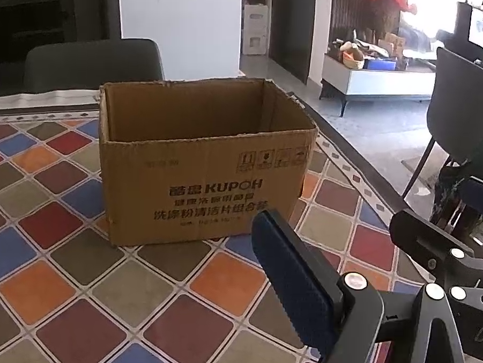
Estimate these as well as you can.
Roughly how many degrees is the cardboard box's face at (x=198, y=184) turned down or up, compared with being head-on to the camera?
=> Down by 41°
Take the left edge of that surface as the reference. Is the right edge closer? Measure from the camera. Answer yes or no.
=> No
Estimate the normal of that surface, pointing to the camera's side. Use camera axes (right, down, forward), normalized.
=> [0.31, 0.63, -0.71]
